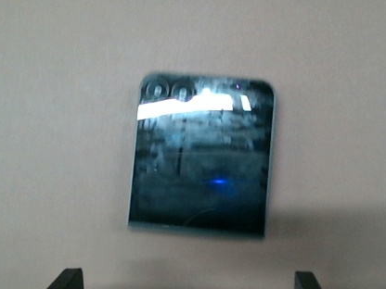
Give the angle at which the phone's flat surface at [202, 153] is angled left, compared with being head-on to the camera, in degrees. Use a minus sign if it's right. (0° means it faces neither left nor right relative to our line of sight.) 4
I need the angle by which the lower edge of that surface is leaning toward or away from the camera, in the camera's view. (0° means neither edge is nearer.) Toward by 1°
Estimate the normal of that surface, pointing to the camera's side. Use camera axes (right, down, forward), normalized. (-0.09, -0.04, -0.99)
